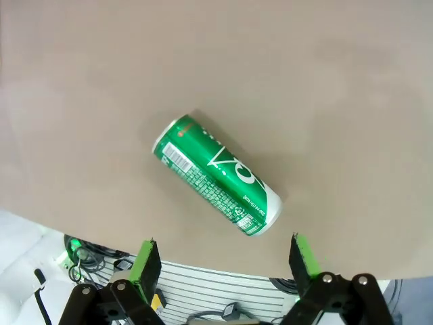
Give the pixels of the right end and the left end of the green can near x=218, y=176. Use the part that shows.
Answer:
x=270, y=225 and x=166, y=127
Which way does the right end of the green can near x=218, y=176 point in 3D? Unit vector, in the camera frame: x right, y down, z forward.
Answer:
(0.73, 0.69, -0.01)
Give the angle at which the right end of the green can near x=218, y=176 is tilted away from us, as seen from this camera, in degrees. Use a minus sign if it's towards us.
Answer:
3
